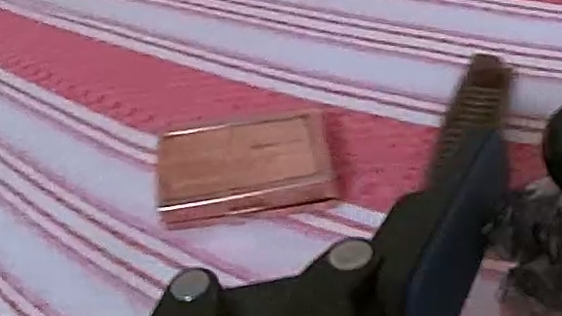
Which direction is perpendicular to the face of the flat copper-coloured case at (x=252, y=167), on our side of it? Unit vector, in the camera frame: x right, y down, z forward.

[-0.19, -0.66, -0.73]

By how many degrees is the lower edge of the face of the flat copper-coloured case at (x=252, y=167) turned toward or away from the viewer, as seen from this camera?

42° toward.

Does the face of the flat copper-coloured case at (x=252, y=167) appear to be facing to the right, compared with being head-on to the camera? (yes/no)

No.

